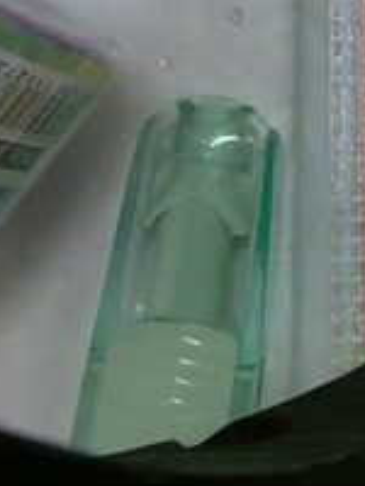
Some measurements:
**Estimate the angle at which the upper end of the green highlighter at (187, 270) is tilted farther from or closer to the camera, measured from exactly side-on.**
2° closer

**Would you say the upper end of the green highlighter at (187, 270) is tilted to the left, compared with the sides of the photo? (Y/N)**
N

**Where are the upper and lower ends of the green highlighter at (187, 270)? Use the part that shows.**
(214, 97) and (158, 453)

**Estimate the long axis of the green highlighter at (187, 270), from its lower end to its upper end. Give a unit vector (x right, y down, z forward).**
[0.11, -0.99, -0.01]

